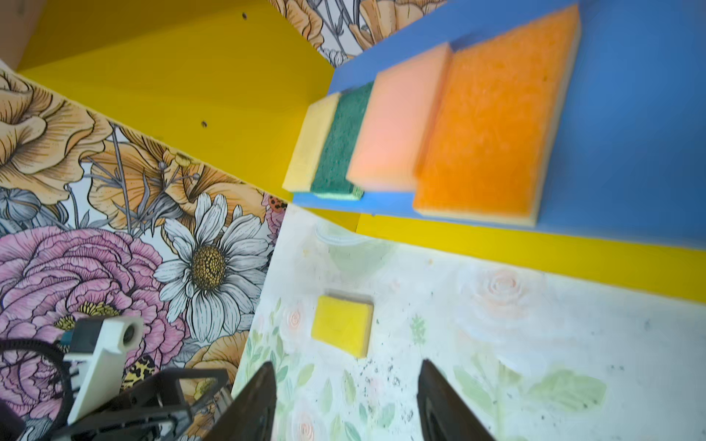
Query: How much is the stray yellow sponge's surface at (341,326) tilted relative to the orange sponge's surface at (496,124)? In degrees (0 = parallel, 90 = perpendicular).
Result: 1 degree
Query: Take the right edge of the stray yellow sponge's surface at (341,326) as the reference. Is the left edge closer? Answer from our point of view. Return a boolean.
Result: False
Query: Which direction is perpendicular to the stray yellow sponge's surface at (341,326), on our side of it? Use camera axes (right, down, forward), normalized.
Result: [-0.67, -0.31, -0.68]
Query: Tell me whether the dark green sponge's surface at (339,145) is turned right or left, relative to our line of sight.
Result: Left
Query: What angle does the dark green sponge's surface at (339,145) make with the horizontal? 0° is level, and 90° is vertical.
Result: 1 degree
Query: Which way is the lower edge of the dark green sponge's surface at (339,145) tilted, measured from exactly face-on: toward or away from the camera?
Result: Toward the camera
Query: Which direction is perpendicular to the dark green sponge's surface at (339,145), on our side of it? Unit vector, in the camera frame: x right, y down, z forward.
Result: [-0.68, -0.31, -0.66]
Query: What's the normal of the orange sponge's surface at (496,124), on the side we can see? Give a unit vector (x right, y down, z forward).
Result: [-0.69, -0.31, -0.66]
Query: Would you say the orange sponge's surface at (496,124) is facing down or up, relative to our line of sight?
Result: Up
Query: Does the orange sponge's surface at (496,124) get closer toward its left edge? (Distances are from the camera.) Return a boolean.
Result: False
